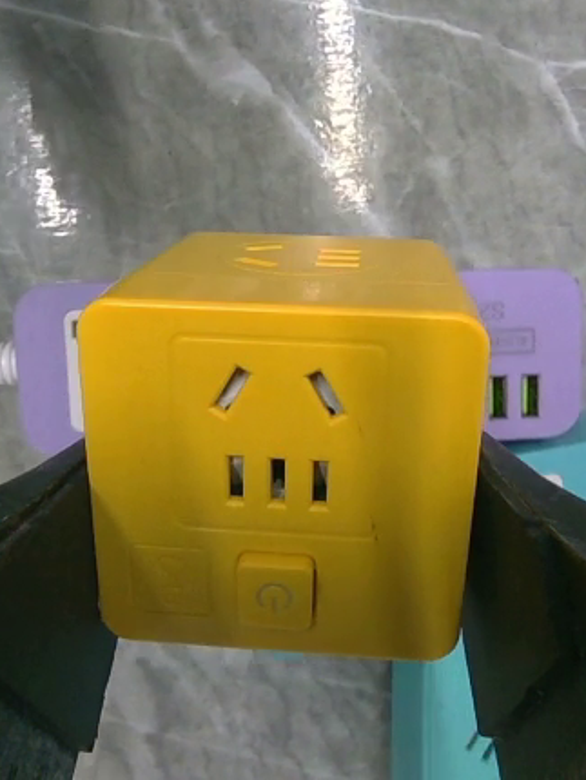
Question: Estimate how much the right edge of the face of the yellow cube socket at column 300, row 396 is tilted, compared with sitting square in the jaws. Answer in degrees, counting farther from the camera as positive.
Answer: -3

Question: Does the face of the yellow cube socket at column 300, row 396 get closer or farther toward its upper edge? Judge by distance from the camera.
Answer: Closer

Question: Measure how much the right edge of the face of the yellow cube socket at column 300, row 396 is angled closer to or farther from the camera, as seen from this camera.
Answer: 5 degrees closer to the camera

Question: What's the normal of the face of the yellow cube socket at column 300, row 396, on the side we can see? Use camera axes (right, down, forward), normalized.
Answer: [-0.09, 0.35, -0.93]

